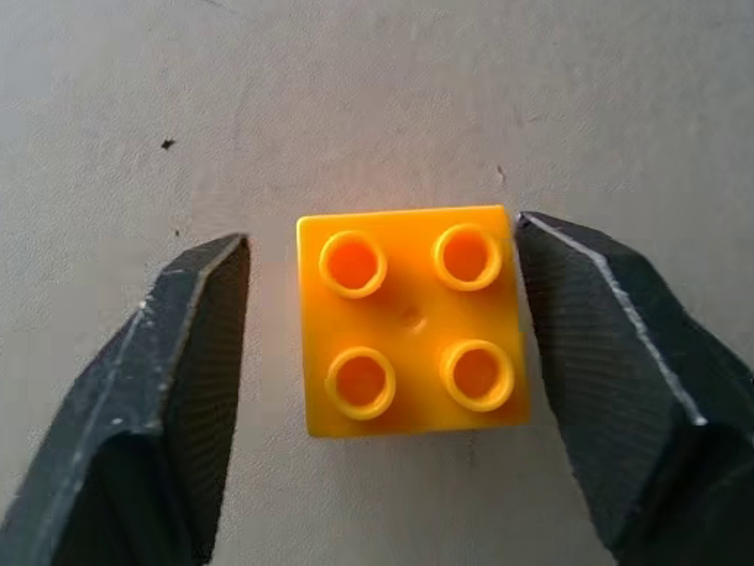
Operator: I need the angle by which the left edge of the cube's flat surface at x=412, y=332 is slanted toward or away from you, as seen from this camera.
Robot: Toward me by 7°
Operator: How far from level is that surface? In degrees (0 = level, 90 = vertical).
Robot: 6°
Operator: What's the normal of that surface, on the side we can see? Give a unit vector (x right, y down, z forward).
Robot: x=0.07, y=-0.07, z=-1.00
